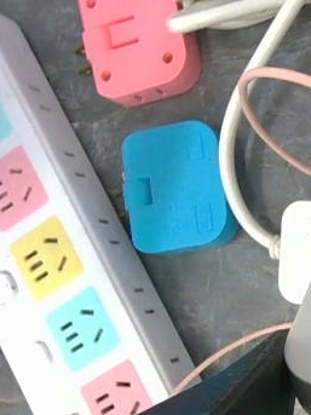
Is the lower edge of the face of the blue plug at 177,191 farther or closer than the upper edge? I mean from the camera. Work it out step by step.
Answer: Normal (right, down, forward): [-0.55, -0.12, -0.83]
Result: Closer
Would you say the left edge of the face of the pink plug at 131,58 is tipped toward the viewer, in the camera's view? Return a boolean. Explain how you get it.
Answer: Normal (right, down, forward): [-0.58, -0.09, -0.81]
Result: False
